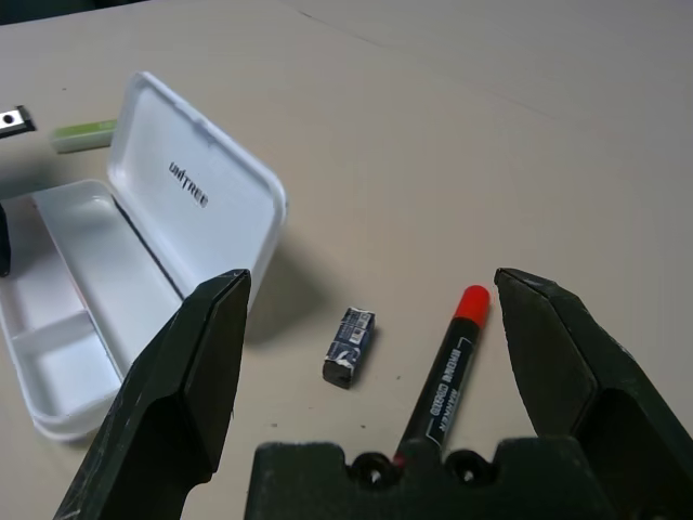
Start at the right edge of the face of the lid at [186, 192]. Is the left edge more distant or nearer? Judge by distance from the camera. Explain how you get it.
Normal (right, down, forward): (-0.69, -0.02, -0.73)
Result: more distant
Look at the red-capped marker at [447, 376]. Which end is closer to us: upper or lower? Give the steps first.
Ends: lower [407, 470]; upper [483, 287]
Axis, upper to lower (right, down, forward): (-0.47, 0.62, -0.62)
Result: lower
